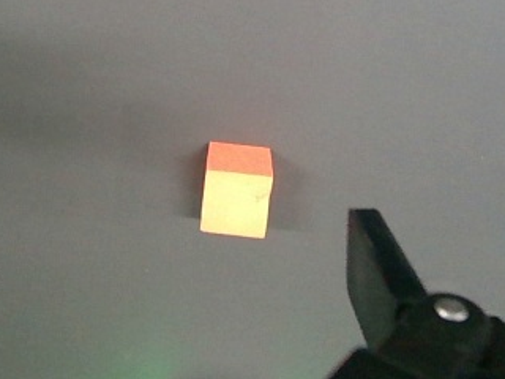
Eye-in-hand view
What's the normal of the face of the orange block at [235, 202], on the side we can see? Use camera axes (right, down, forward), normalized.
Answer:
[0.04, 0.47, -0.88]
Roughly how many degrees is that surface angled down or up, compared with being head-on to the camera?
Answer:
29 degrees down
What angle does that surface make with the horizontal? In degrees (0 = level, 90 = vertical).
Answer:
1 degree
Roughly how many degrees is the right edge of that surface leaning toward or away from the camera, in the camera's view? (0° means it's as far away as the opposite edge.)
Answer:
1 degree away
